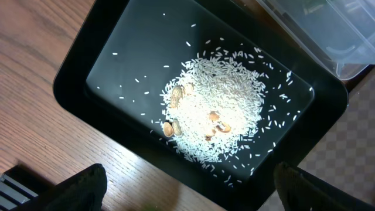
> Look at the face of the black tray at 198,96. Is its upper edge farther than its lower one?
no
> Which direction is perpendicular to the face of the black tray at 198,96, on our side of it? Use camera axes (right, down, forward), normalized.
(-0.04, 0.20, -0.98)
